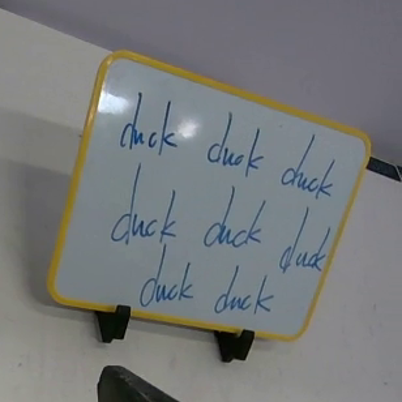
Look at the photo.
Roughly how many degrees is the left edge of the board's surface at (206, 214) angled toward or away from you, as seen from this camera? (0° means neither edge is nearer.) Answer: toward by 38°
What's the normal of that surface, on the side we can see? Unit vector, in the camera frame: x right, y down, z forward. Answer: [0.61, 0.09, -0.79]
